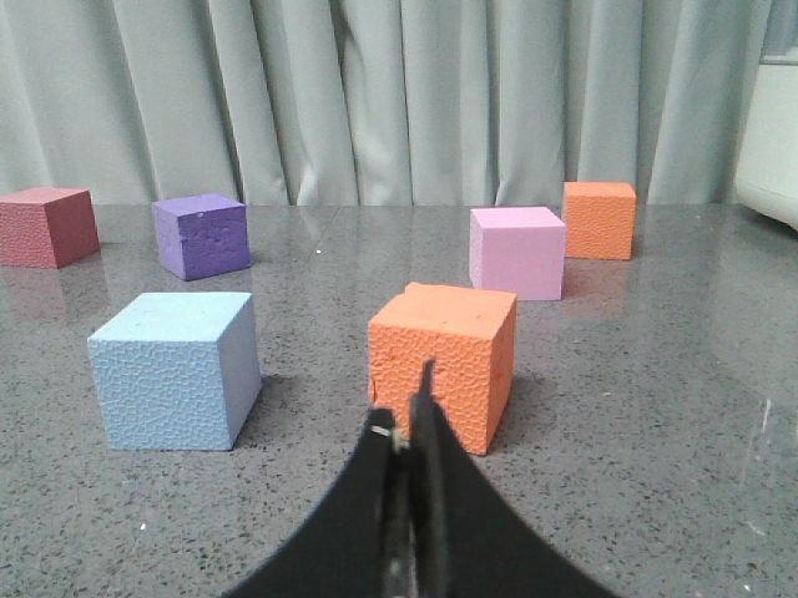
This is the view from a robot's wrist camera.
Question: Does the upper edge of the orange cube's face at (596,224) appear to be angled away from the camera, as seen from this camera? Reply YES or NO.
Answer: NO

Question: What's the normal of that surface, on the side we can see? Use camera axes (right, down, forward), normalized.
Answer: (-0.22, 0.40, -0.89)

